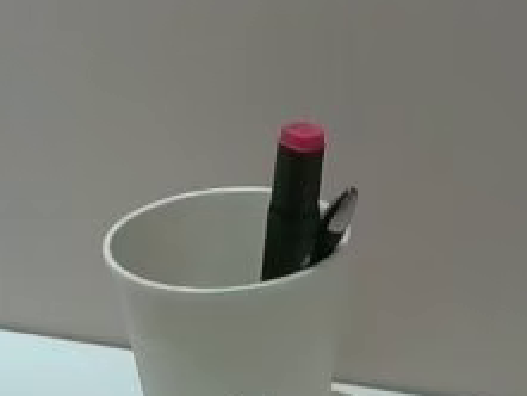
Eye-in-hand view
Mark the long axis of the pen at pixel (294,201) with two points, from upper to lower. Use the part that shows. (305,121) and (284,282)
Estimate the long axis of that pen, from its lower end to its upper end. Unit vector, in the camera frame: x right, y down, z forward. x=0.09, y=-0.85, z=-0.52
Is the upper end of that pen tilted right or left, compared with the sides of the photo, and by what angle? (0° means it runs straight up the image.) 7 deg right
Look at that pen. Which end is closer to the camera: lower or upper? upper
